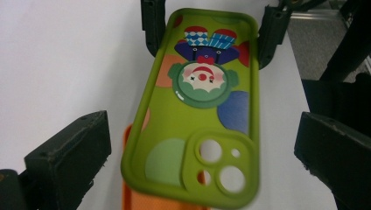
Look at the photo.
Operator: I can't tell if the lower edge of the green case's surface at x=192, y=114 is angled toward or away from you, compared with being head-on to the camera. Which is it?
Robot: Toward
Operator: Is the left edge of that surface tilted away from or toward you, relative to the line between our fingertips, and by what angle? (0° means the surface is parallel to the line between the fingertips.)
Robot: Away by 1 deg
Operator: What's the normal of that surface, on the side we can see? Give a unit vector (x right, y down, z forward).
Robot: (-0.02, -0.48, -0.87)
